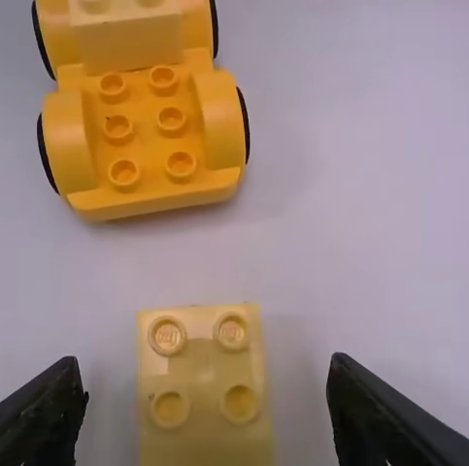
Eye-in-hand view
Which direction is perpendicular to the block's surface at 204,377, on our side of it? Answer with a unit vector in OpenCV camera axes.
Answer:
(0.15, -0.33, -0.93)
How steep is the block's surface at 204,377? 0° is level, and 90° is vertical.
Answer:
4°
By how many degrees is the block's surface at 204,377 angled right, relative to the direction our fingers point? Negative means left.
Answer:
7
